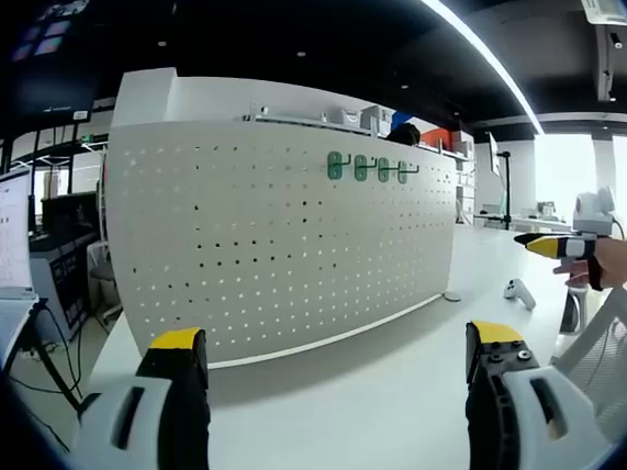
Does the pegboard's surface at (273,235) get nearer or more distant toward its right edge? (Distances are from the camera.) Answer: more distant
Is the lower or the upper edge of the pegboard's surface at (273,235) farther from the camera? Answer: lower
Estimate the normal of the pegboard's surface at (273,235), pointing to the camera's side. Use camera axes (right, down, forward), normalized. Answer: (0.43, 0.16, -0.89)
